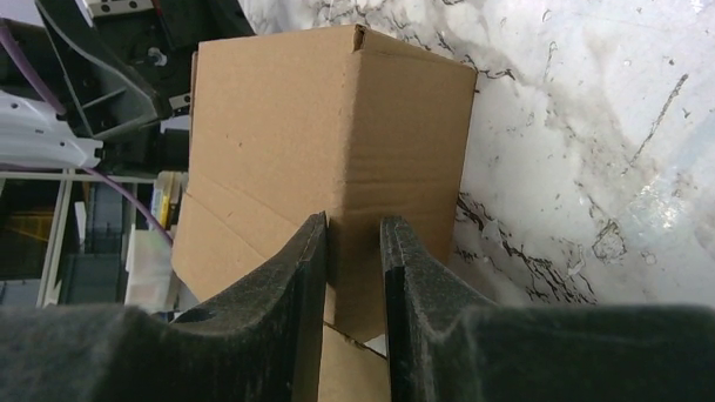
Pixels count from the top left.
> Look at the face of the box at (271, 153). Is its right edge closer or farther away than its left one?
closer
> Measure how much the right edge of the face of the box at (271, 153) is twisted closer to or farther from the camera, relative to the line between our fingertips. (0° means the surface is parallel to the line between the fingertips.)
closer by 54°
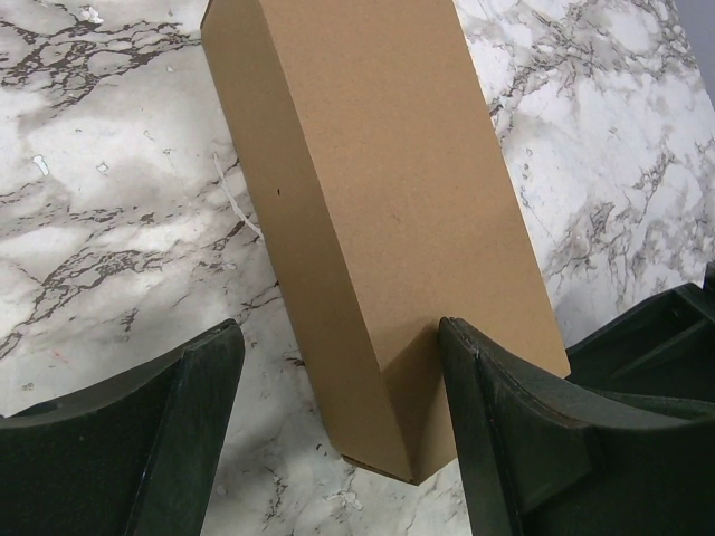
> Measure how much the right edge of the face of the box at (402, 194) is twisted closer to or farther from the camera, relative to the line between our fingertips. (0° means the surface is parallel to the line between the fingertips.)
farther by 31°
